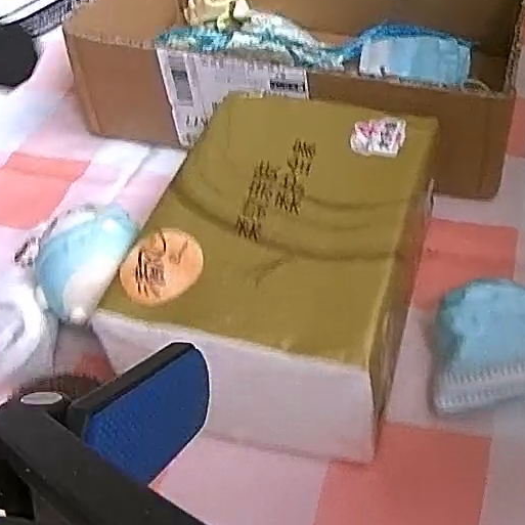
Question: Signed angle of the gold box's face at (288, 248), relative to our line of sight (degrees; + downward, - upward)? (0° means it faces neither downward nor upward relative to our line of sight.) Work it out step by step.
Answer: Normal (right, down, forward): (-0.09, -0.67, -0.73)
Result: -44

